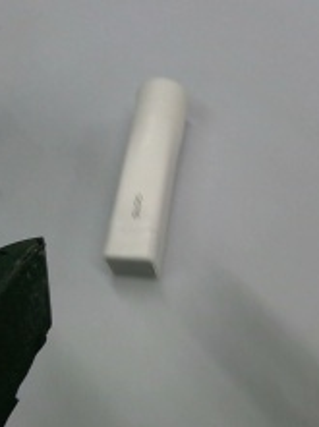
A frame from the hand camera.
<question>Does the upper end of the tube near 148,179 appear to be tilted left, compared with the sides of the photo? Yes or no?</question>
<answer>no</answer>
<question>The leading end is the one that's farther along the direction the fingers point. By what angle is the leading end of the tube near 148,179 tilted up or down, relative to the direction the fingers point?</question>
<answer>up by 45°</answer>
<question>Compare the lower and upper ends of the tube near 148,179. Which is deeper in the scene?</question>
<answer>the upper end</answer>
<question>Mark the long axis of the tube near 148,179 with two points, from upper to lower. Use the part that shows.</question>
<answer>166,78 and 132,276</answer>
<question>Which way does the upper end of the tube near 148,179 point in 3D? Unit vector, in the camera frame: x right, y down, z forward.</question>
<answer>(0.13, -0.86, 0.49)</answer>
